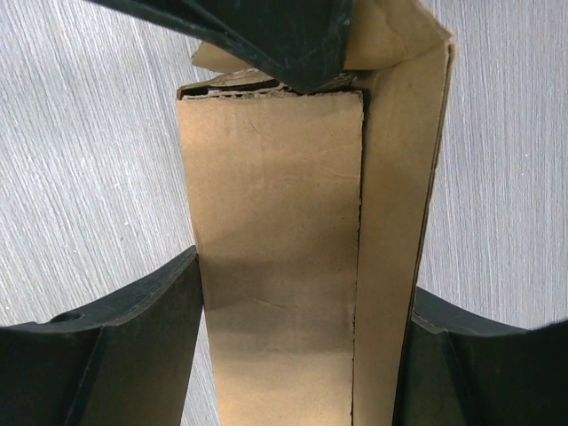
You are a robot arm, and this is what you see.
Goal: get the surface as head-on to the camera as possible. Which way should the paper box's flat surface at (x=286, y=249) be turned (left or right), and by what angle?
Turn it right by 5 degrees.
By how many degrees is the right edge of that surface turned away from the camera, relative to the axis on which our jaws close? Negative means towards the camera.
-5
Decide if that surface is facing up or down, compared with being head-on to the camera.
Down.
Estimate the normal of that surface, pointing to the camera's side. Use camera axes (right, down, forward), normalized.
[-0.09, 0.35, -0.93]
